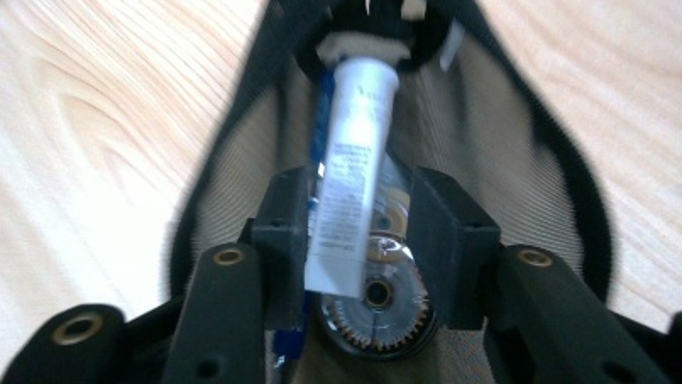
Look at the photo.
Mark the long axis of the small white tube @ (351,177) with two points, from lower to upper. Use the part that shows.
(330,294) and (371,58)
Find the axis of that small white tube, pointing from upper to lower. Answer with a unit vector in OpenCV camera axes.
[-0.17, 0.95, -0.25]
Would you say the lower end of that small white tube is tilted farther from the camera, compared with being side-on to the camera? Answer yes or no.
No
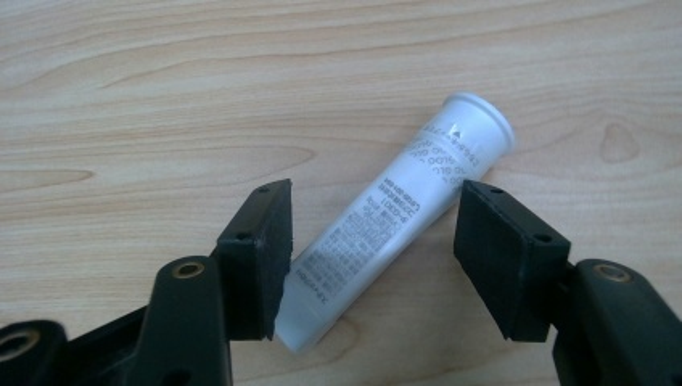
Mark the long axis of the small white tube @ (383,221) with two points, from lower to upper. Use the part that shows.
(275,332) and (493,107)
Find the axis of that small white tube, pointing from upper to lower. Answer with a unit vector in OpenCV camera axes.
[-0.70, 0.71, -0.10]
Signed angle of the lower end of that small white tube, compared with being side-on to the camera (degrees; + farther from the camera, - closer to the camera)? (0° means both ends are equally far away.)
-9
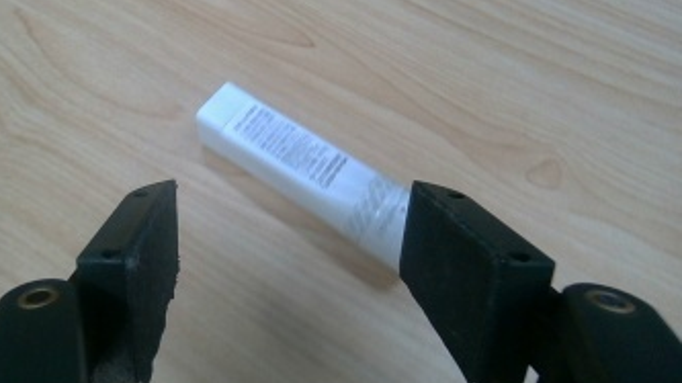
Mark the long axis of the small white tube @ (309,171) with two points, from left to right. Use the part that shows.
(204,100) and (418,244)
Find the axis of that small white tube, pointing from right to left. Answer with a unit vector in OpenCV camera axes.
[-0.81, -0.56, 0.16]
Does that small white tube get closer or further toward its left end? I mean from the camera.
Further
